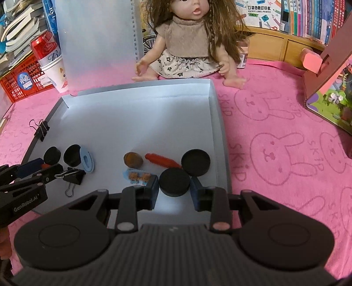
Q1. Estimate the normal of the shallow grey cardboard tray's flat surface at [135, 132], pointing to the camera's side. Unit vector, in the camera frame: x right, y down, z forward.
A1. (-0.09, -0.57, -0.82)

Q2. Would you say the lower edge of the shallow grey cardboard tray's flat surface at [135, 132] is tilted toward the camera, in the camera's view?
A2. Yes.

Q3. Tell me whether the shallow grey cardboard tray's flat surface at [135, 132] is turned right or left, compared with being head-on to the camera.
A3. Left.

